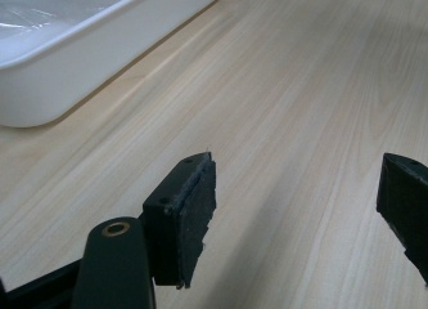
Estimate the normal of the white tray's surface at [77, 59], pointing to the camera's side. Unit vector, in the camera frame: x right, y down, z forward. x=0.81, y=0.54, z=-0.22
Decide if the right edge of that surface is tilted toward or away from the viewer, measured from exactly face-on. Away.
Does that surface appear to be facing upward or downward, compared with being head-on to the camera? Down.
